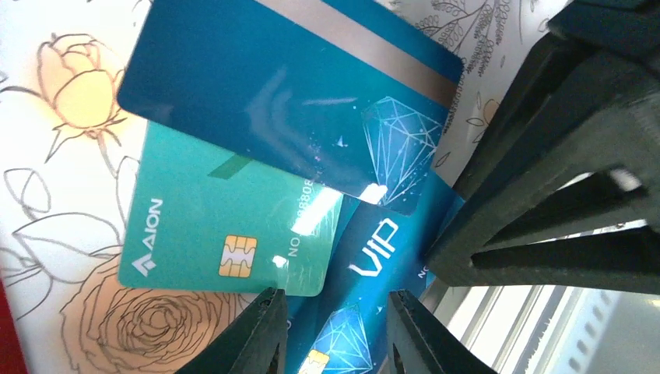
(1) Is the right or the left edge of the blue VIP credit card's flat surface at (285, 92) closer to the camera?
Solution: Left.
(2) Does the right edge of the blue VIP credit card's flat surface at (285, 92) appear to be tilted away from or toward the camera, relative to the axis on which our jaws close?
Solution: Away.
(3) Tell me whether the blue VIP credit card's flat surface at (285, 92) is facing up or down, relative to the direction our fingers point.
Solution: Up.
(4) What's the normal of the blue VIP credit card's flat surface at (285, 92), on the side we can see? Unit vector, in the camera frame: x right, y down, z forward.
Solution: x=0.38, y=0.09, z=-0.92
